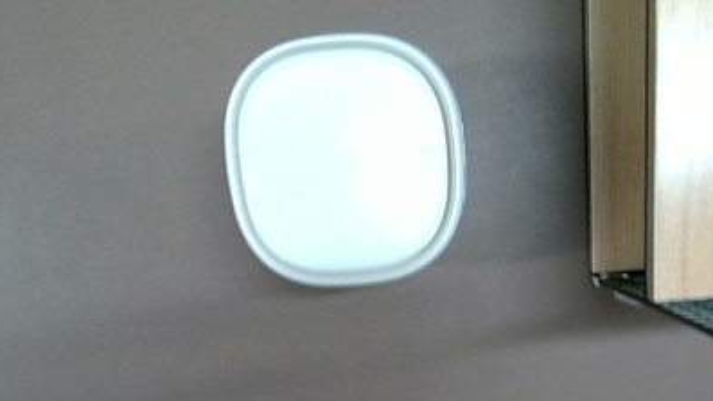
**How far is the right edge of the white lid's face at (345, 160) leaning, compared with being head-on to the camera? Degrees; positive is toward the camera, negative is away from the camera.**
4

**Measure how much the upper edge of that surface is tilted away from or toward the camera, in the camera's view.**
5° away.

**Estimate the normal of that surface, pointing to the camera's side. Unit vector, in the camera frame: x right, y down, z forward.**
x=-0.06, y=-0.04, z=-1.00

